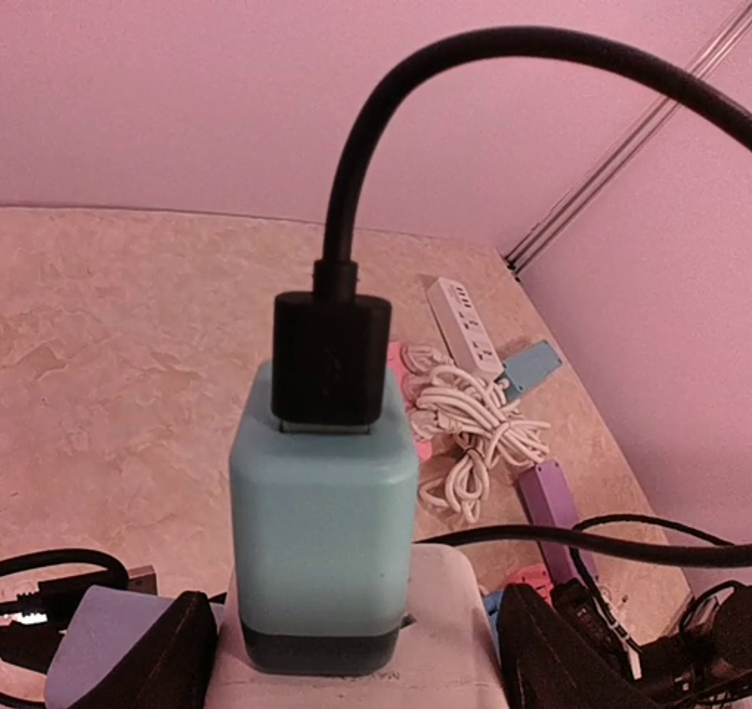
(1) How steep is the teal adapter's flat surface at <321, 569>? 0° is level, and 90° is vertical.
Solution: 60 deg
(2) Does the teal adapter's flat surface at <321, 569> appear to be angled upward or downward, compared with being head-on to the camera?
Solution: downward
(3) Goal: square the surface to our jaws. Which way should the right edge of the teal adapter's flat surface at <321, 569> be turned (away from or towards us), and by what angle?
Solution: turn it towards us by 2 deg
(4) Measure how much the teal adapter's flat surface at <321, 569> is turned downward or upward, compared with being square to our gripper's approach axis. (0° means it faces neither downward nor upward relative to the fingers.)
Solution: upward by 10 deg
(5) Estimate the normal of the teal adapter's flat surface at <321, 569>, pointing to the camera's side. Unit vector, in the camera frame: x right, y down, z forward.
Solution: (0.09, 0.28, -0.96)
